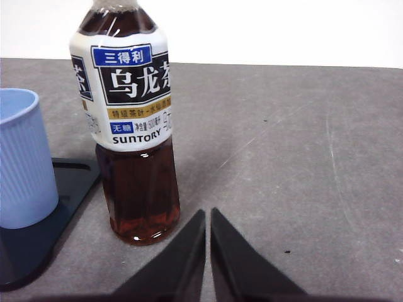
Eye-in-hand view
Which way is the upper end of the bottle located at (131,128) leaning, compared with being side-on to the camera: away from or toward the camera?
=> Toward
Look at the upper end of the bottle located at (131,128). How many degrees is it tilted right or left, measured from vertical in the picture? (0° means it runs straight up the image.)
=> 7 degrees left
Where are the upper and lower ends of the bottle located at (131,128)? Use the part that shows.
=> (115,0) and (145,244)
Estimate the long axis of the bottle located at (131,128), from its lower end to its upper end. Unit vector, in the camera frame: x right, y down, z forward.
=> (0.02, -0.85, -0.53)
